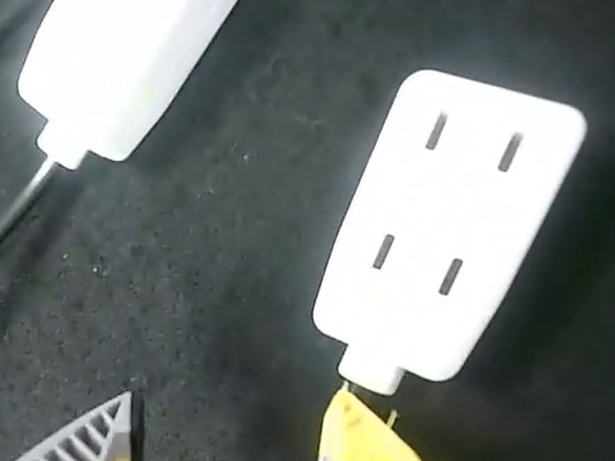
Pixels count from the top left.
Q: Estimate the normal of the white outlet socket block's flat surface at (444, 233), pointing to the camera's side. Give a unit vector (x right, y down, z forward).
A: (-0.19, -0.05, -0.98)
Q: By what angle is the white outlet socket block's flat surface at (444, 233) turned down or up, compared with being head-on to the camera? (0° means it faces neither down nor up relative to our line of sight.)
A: up by 3 degrees
